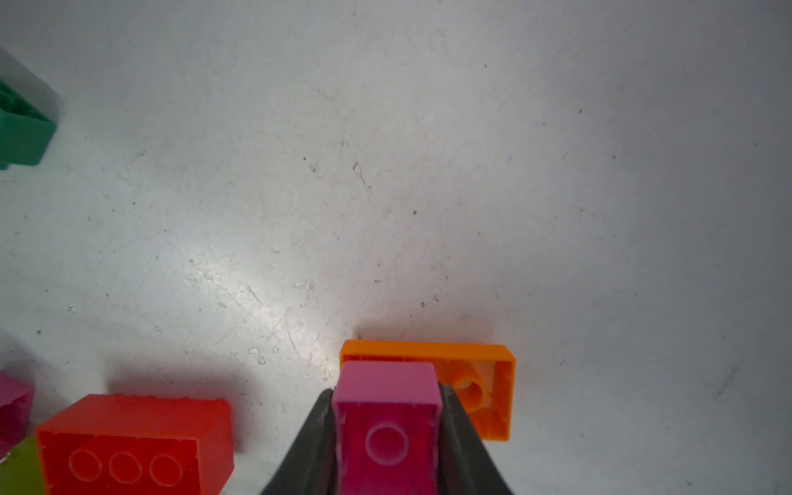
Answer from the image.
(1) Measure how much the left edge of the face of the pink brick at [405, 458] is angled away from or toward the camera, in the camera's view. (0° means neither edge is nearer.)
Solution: toward by 5°
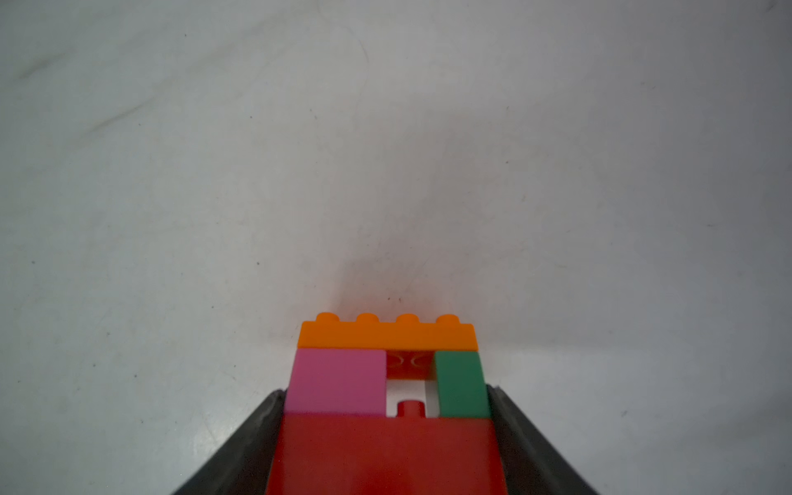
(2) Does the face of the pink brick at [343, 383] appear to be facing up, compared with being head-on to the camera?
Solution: yes
